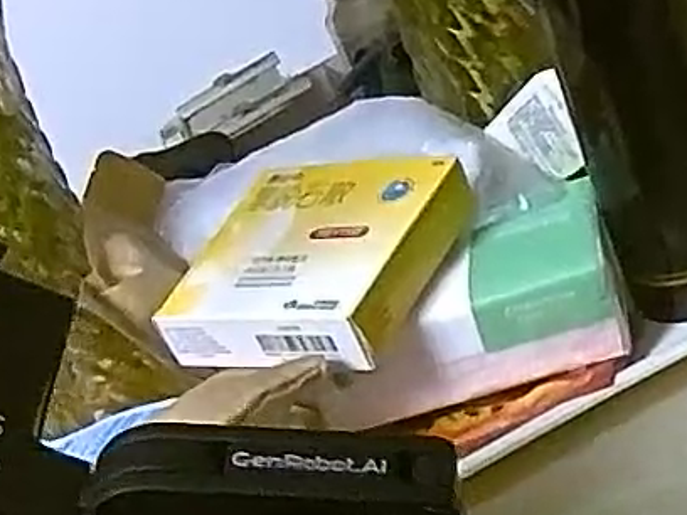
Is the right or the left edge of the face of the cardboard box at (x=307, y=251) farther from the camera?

Left

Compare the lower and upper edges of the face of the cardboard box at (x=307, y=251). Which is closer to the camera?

Lower

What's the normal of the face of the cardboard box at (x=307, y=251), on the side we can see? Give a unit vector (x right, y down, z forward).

[-0.40, -0.75, -0.52]

